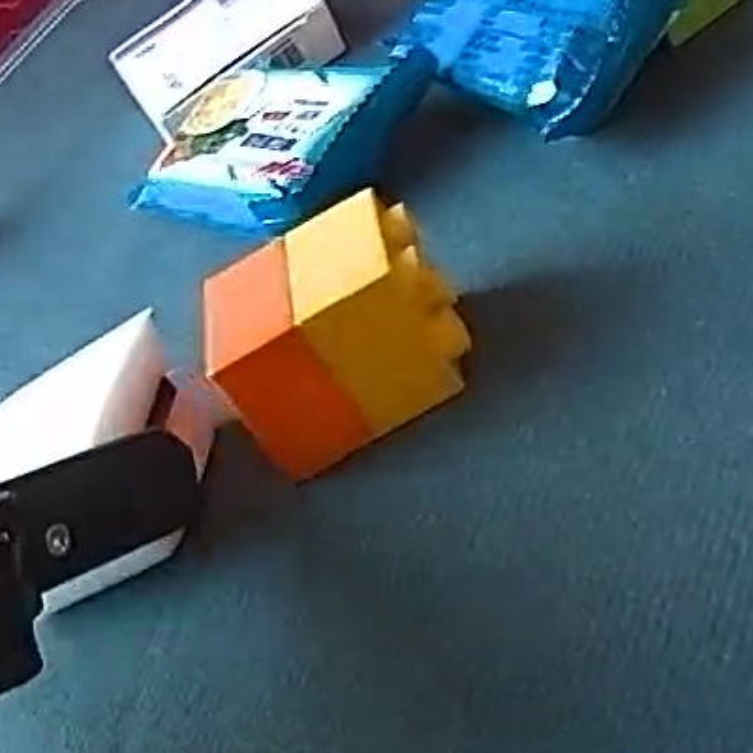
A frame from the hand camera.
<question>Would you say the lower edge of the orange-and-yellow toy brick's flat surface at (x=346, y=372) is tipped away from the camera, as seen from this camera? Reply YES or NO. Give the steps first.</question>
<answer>Normal (right, down, forward): (0.10, 0.56, -0.82)
Result: YES</answer>
